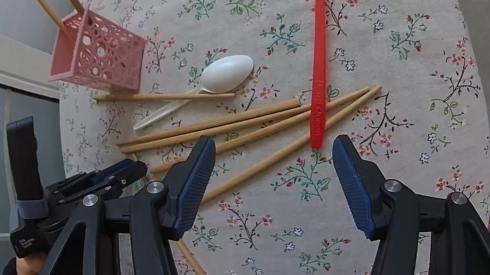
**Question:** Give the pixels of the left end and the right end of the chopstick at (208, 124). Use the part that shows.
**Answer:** (116, 143) and (300, 101)

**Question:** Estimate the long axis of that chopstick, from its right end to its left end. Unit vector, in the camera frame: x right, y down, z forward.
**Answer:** x=-0.91, y=0.20, z=0.37

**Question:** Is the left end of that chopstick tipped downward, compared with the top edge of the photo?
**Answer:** Yes.

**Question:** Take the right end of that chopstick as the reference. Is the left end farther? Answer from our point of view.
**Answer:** Yes.

